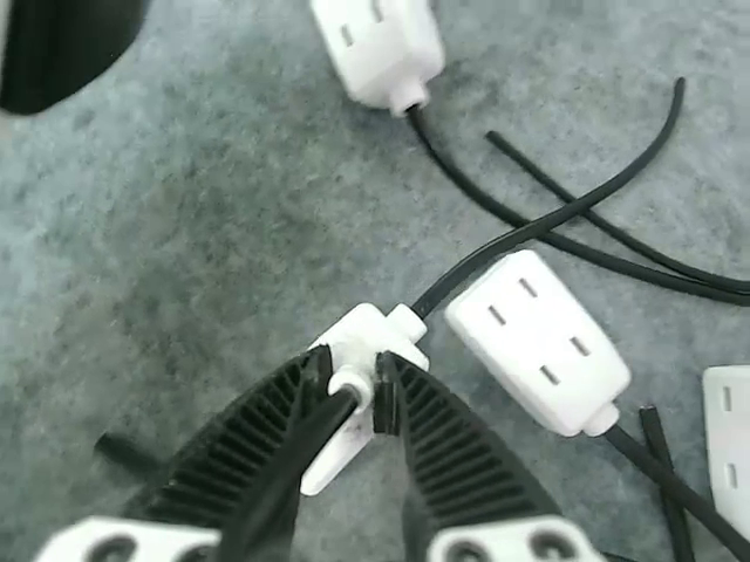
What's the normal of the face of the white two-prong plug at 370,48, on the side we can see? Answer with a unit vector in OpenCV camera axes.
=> [-0.44, 0.12, -0.89]
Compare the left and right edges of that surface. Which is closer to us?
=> right
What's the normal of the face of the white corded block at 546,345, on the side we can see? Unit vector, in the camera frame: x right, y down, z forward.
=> [0.06, -0.09, -0.99]
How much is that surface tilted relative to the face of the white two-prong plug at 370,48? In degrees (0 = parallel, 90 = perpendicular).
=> 32 degrees
